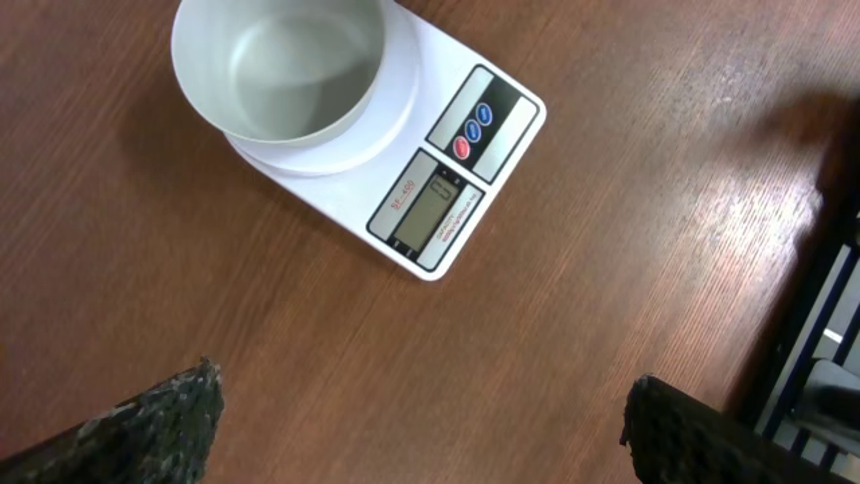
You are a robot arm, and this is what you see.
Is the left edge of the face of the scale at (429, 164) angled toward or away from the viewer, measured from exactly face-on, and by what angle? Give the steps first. Normal (right, down, forward): (0.09, -0.05, -0.99)
Result: toward the viewer by 5 deg
